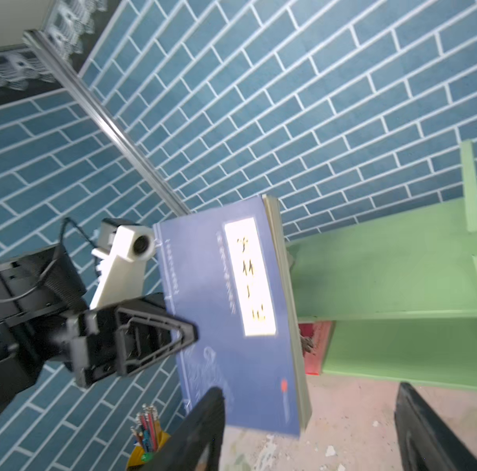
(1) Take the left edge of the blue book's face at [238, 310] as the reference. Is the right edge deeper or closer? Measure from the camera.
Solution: closer
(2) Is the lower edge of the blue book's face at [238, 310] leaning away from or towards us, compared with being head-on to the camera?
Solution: away from us
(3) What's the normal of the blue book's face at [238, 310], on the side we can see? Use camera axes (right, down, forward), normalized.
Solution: (-0.57, 0.07, -0.82)
